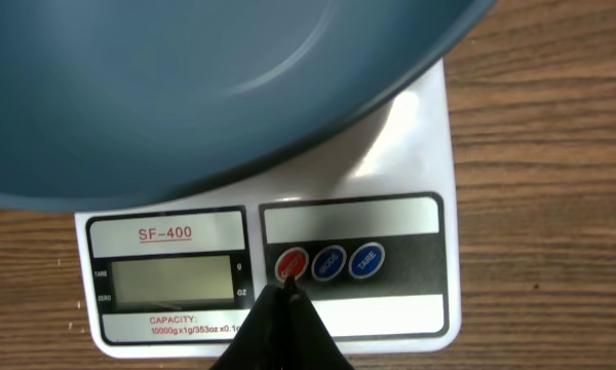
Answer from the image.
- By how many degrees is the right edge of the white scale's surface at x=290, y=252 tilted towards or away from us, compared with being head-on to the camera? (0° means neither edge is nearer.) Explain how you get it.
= Normal (right, down, forward): (-0.04, 0.05, -1.00)
Result: Towards by 6°.
